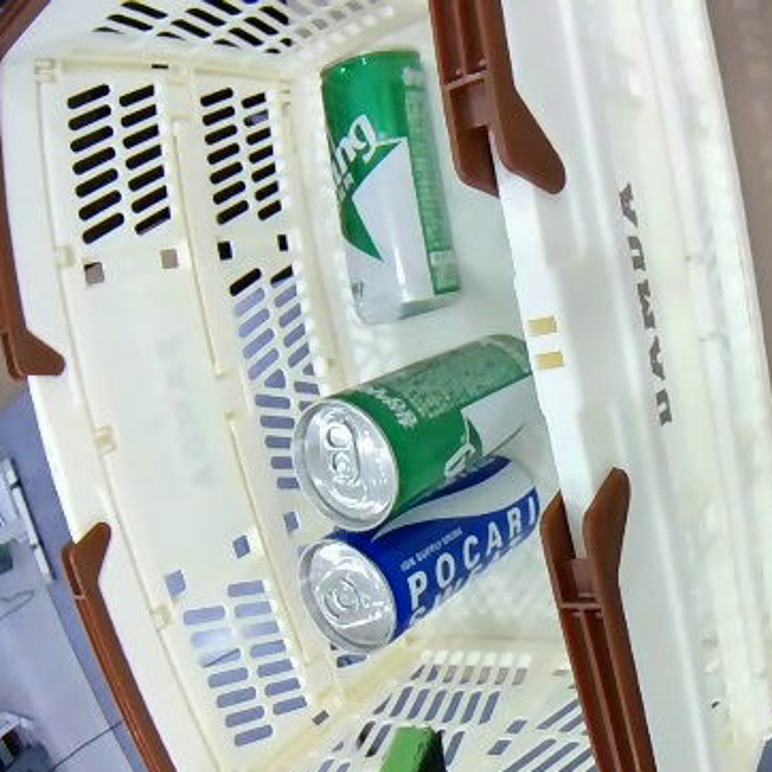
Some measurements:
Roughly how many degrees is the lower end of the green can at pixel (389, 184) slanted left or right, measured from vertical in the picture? Right by 10 degrees.
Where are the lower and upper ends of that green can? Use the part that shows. (413, 315) and (369, 53)
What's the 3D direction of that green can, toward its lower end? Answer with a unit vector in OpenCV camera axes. [0.23, 0.97, 0.12]
